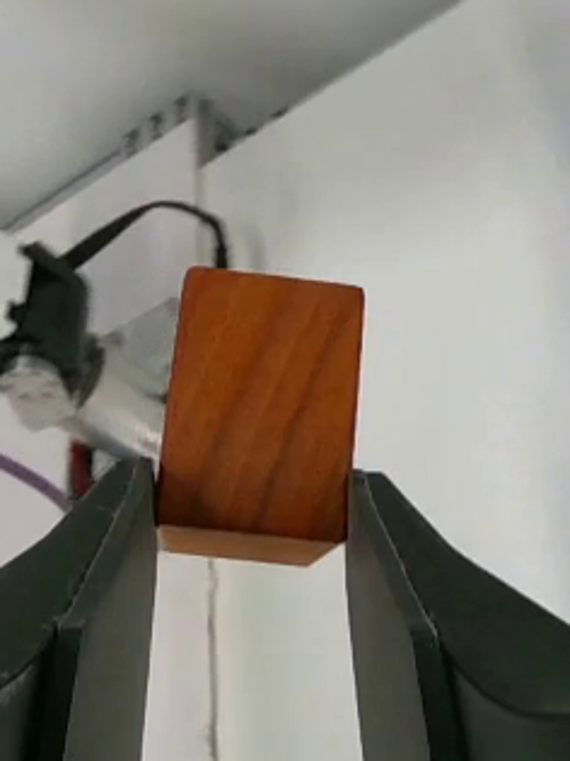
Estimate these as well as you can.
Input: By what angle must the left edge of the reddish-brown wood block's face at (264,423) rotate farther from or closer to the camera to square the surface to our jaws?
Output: turn it 4° farther from the camera
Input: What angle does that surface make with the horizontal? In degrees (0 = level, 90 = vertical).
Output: 45°
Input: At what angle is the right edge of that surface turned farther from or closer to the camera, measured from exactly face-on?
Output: 5° farther from the camera
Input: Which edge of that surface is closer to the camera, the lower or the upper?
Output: the lower edge
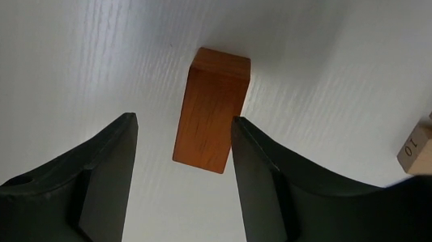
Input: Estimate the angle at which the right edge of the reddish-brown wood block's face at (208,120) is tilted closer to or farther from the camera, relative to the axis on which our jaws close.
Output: 11° closer to the camera
